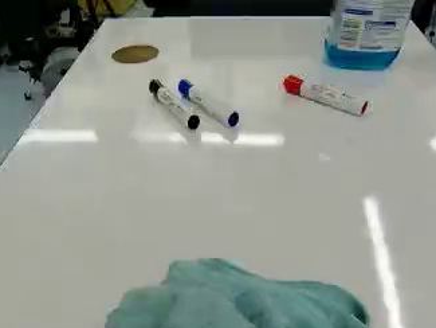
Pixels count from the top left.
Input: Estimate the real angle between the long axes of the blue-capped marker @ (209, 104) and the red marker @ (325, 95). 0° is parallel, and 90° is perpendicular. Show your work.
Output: Ends: right (238, 122); left (178, 85)
Axis, left to right (right, down, forward): x=0.60, y=0.40, z=-0.69
Other ends: right (367, 109); left (283, 81)
Other axis, left to right: x=0.75, y=0.32, z=-0.58
Result: 12 degrees
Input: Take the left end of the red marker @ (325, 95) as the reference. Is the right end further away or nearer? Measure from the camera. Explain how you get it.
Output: Ends: right (367, 109); left (283, 81)
Axis, left to right (right, down, forward): x=0.75, y=0.32, z=-0.58
Result: Nearer
